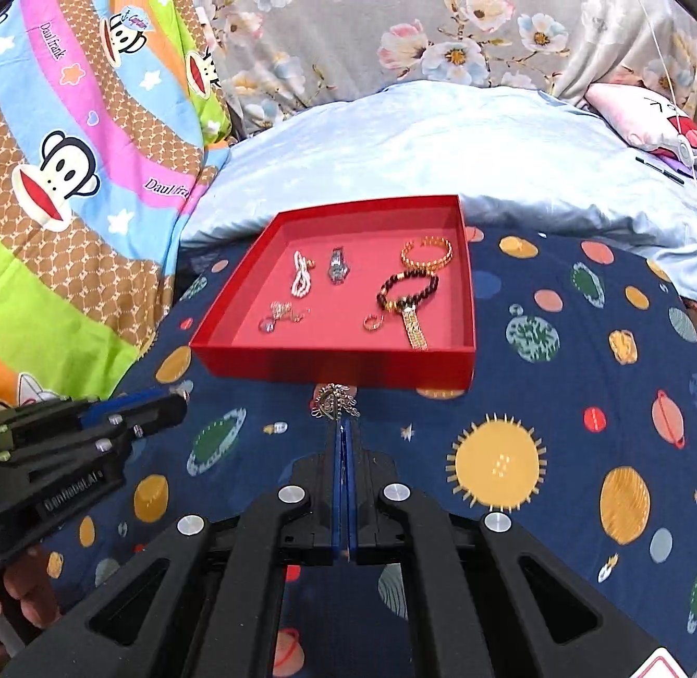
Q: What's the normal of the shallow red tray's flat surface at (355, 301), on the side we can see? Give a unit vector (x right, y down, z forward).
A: x=-0.23, y=-0.64, z=-0.73
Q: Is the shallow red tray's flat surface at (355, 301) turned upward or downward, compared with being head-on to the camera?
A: up
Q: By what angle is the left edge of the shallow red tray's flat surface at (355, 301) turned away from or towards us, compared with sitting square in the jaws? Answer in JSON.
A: {"direction": "away", "degrees": 14}
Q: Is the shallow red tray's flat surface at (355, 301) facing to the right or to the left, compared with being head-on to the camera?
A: left
